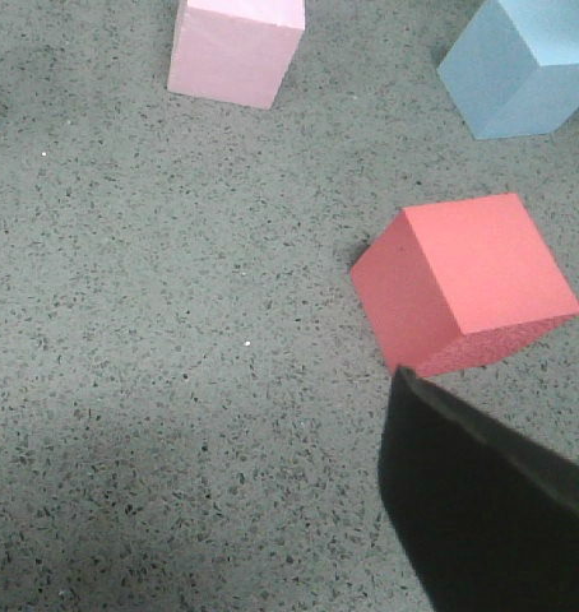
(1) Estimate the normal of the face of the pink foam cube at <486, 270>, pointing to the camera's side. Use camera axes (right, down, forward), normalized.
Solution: (0.31, -0.42, -0.85)
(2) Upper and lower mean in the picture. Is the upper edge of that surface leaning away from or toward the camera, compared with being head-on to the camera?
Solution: away
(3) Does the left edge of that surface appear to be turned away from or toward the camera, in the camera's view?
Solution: toward
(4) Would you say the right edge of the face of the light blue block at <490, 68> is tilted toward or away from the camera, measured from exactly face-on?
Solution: toward
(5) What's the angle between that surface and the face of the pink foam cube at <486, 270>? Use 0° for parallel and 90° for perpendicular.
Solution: 89 degrees
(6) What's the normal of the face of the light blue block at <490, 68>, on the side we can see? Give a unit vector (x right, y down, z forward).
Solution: (-0.90, 0.18, -0.40)
